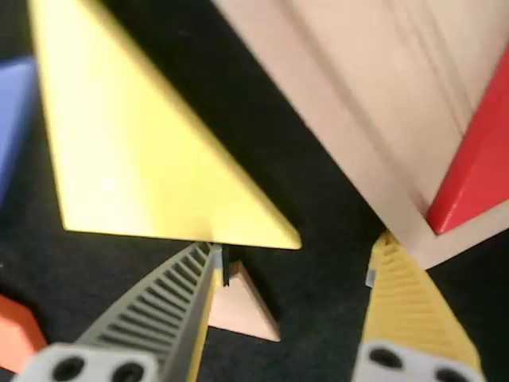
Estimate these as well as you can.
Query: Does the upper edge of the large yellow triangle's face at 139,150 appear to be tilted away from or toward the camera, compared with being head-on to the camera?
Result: Toward the camera
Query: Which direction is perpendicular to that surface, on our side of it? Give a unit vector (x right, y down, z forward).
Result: [0.02, 0.49, -0.87]
